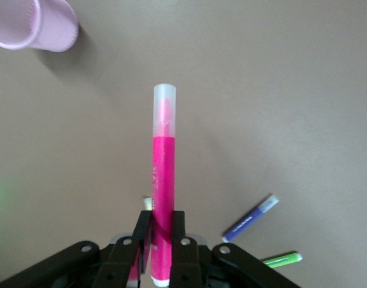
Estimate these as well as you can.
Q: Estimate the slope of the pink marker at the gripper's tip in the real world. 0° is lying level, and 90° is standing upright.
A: 26°.
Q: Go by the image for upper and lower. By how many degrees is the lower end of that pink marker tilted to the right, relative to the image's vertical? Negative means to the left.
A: -1
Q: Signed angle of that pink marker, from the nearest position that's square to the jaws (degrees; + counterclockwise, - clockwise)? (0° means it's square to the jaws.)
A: -1
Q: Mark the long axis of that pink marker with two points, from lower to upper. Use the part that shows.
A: (161, 286) and (164, 84)
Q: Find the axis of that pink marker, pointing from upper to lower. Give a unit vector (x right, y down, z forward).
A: [0.00, 0.99, -0.15]
